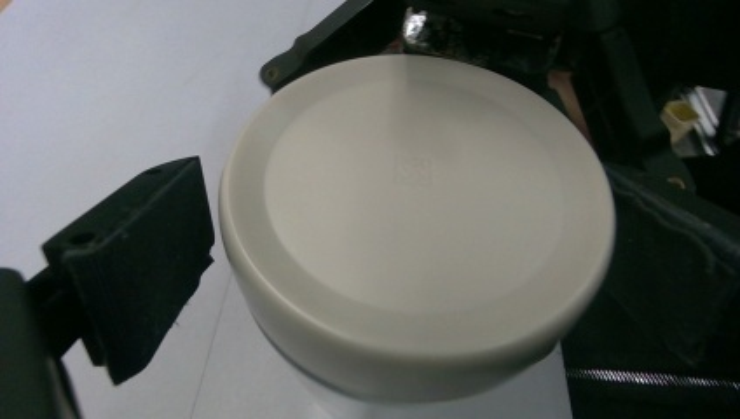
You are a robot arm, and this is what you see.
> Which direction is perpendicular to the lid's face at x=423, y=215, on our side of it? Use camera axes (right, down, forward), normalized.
x=0.00, y=-0.51, z=-0.86
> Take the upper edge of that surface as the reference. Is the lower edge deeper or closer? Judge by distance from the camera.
Closer
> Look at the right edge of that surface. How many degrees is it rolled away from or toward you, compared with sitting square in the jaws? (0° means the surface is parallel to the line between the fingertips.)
0°
